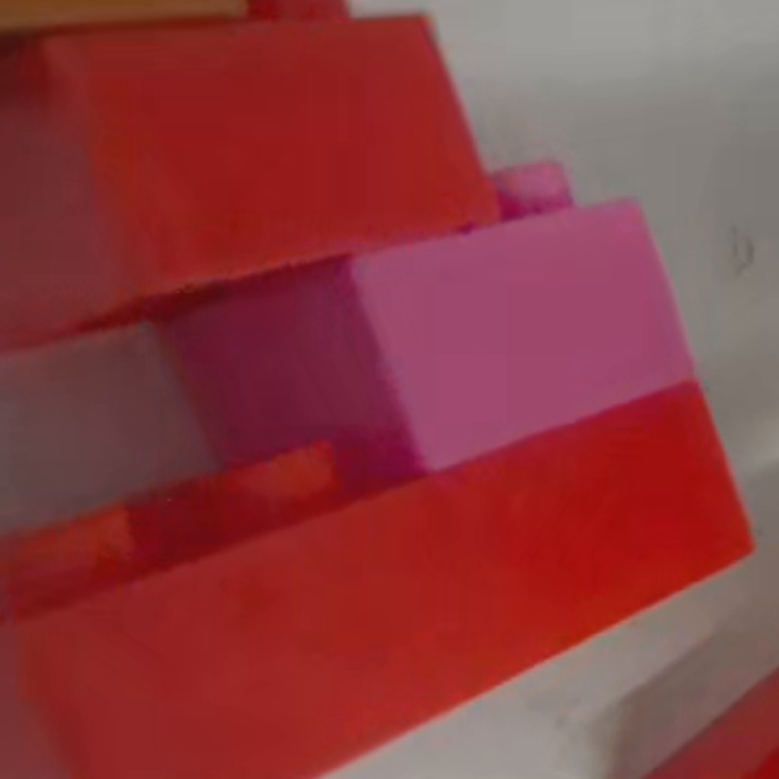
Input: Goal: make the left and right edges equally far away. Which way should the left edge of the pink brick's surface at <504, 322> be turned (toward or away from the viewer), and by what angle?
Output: turn it away from the viewer by 35 deg
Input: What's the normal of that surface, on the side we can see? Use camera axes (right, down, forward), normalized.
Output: [0.52, -0.12, -0.85]
